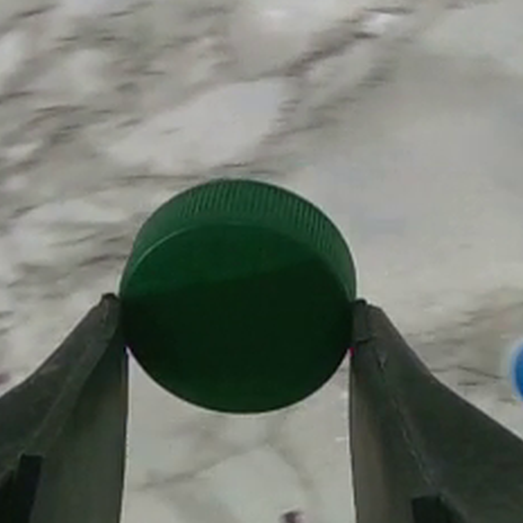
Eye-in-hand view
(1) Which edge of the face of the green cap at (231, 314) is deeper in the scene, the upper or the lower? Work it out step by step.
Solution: Normal (right, down, forward): x=-0.06, y=0.43, z=-0.90
Result: Lower
